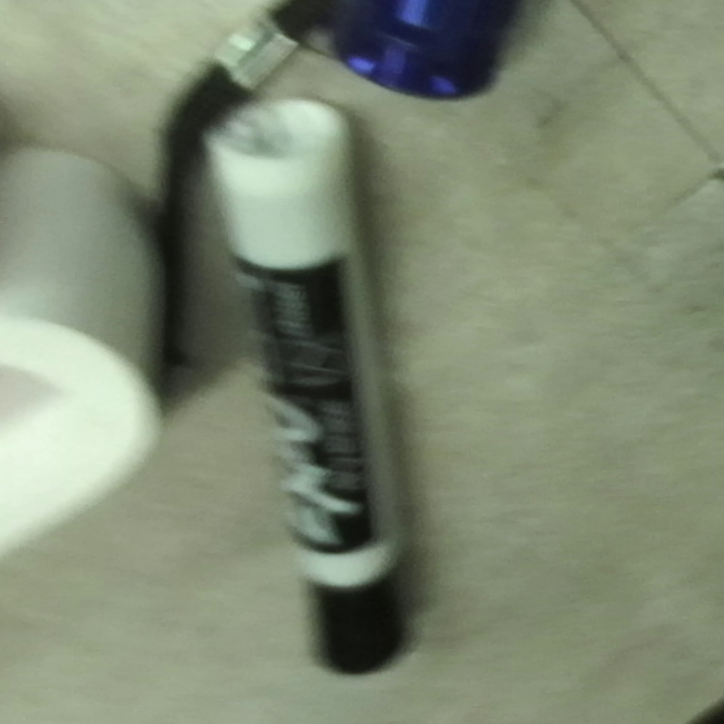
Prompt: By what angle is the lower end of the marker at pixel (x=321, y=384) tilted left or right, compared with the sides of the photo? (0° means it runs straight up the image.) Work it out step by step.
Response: Ends: lower (x=373, y=670); upper (x=270, y=101)
Result: Right by 10 degrees

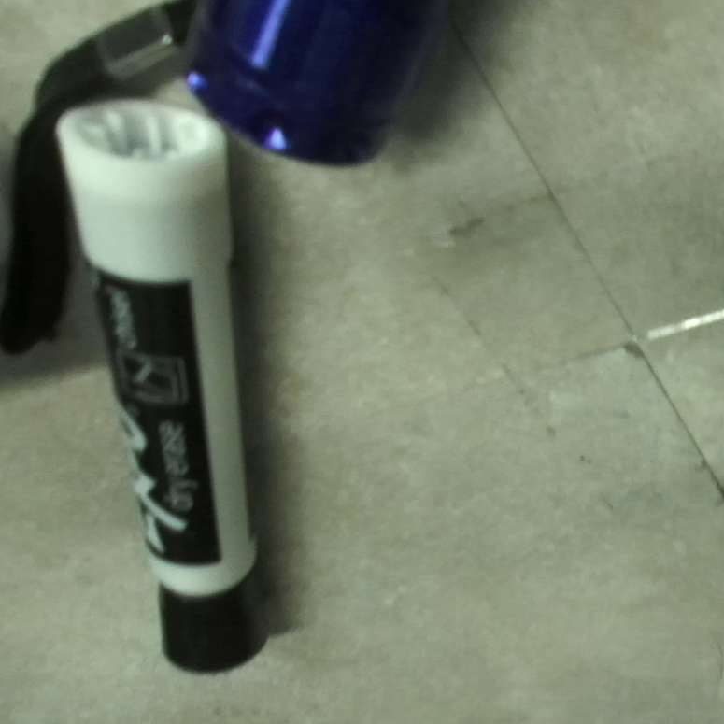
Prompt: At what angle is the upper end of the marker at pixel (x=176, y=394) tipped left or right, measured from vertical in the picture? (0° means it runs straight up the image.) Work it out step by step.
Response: Ends: upper (x=130, y=99); lower (x=219, y=671)
Result: Left by 9 degrees

